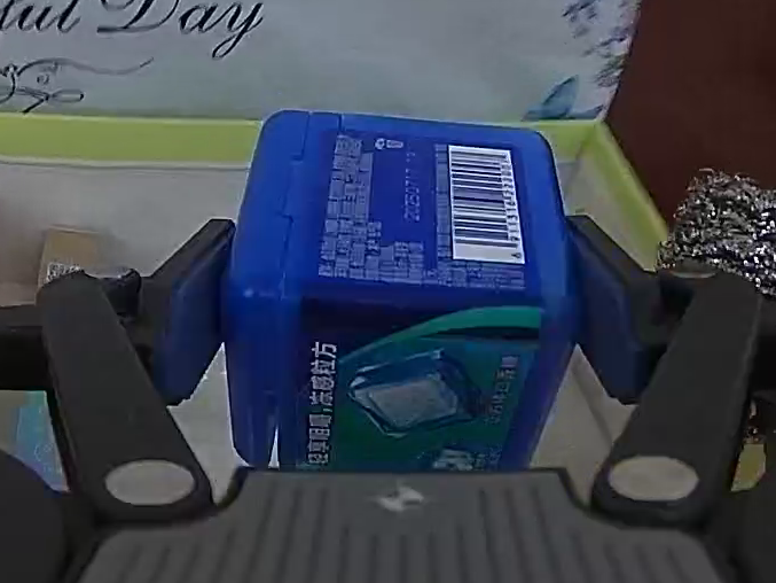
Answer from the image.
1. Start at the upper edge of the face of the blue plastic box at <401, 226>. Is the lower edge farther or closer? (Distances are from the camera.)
closer
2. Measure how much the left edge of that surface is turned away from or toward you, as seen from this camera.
toward by 6°
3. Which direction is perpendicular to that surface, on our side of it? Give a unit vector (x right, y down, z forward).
(0.06, -0.70, -0.71)
